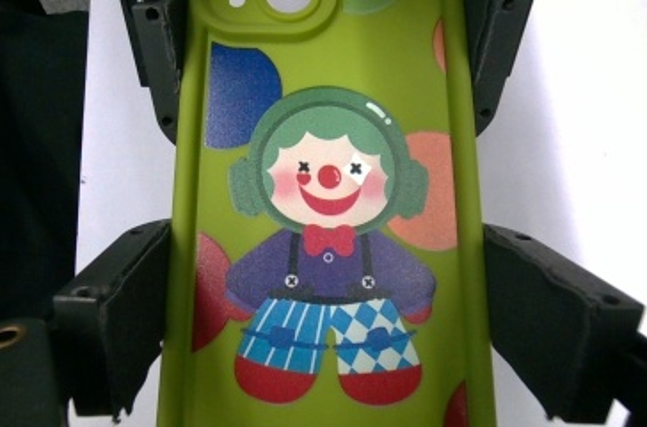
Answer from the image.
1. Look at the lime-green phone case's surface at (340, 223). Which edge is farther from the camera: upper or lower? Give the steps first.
Normal (right, down, forward): x=0.10, y=-0.20, z=-0.98
Result: Upper
